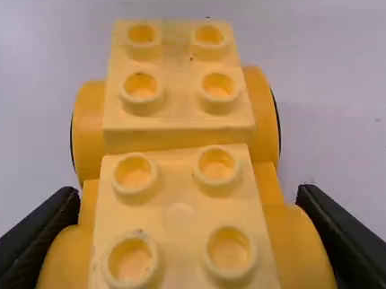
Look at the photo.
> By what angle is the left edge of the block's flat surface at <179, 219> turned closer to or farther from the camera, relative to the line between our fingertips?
0 deg
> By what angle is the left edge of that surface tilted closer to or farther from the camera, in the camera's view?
2 deg farther from the camera
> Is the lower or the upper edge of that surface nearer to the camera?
the lower edge
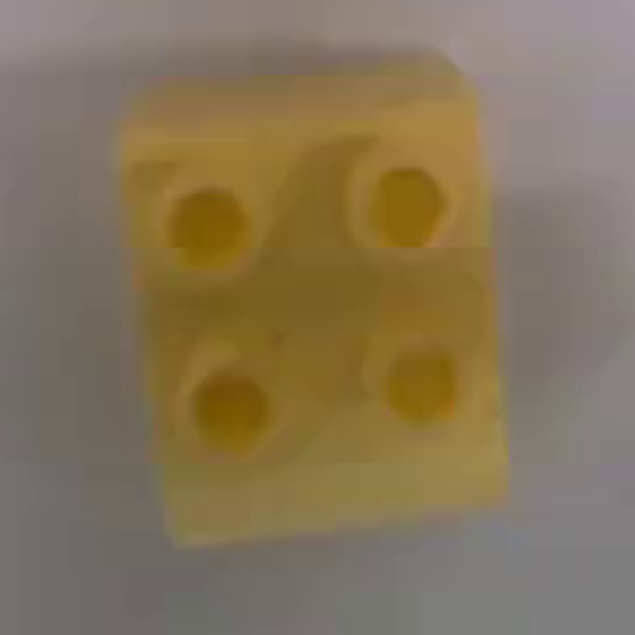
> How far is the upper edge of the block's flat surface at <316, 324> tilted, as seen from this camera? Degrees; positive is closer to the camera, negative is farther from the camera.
26
